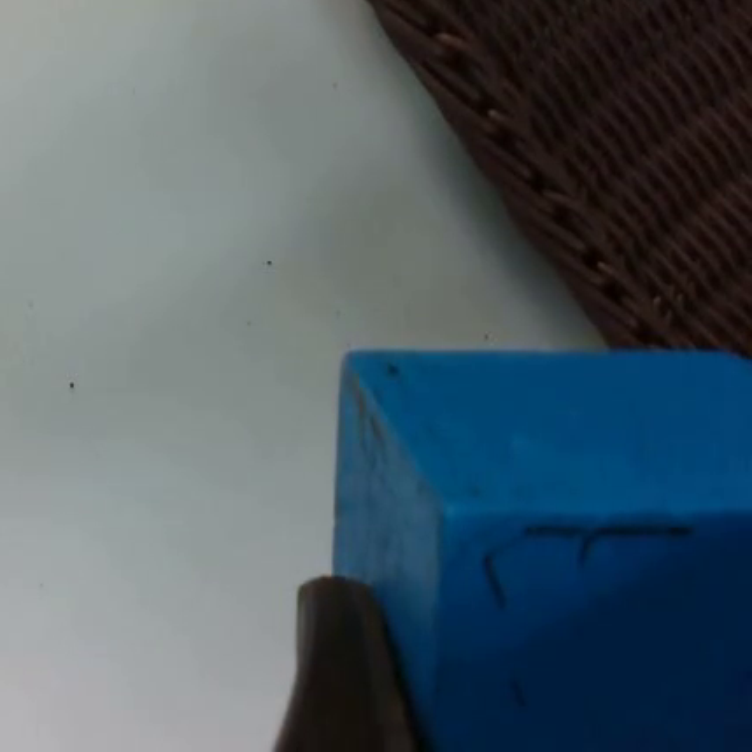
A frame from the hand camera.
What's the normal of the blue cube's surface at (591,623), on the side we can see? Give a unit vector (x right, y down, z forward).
(0.20, 0.17, -0.96)

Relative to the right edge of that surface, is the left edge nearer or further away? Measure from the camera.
Nearer

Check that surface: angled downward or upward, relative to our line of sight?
Down

